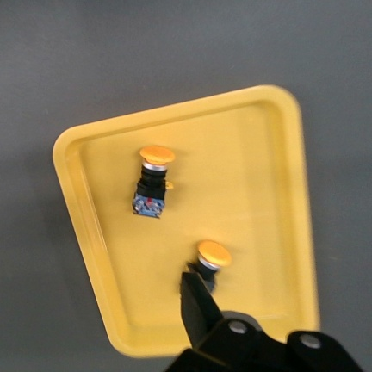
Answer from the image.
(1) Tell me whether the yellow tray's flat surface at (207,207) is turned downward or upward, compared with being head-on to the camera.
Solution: Downward
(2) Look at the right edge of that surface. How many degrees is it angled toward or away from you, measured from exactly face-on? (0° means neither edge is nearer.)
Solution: 8° away from me
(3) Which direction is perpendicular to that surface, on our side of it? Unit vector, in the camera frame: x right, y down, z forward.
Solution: [0.07, 0.37, -0.93]
